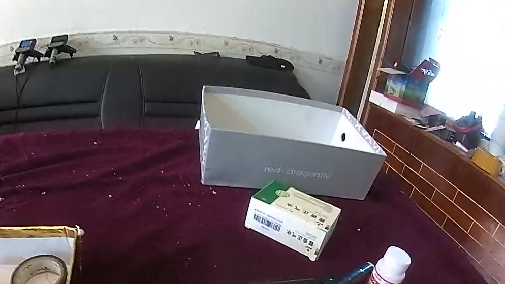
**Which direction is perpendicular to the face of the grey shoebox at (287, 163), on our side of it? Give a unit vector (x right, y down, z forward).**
x=0.15, y=0.50, z=-0.85

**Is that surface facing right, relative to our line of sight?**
Yes.

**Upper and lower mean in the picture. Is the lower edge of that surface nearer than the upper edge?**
No.

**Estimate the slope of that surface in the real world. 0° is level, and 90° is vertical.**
80 degrees.

